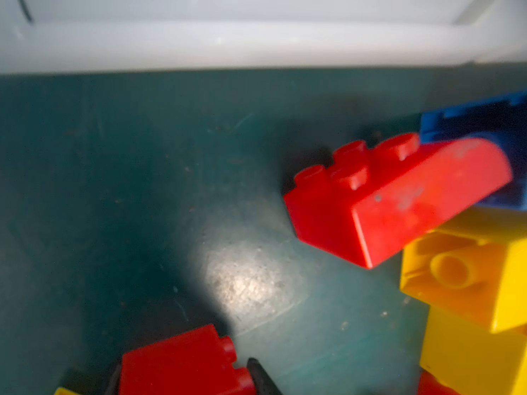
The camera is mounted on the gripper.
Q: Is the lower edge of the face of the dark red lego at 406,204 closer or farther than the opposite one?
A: Farther.
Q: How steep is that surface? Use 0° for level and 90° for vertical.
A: 5°.
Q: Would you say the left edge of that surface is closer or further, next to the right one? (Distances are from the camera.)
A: Closer.
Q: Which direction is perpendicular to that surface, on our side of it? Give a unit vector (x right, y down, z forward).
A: x=0.42, y=0.09, z=-0.90
